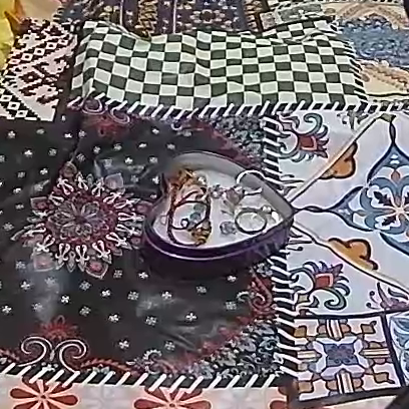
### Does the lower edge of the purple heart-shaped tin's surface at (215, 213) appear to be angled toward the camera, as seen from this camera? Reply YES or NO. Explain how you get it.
Normal (right, down, forward): (0.08, -0.68, -0.73)
Result: YES

